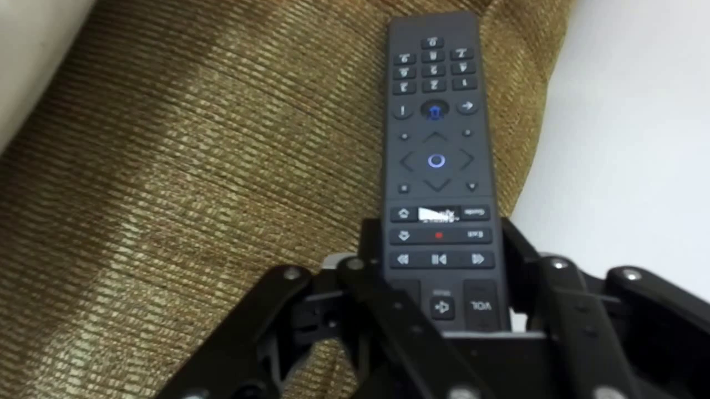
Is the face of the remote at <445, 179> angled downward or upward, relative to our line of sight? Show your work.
Normal (right, down, forward): x=-0.19, y=-0.44, z=-0.88
Result: up
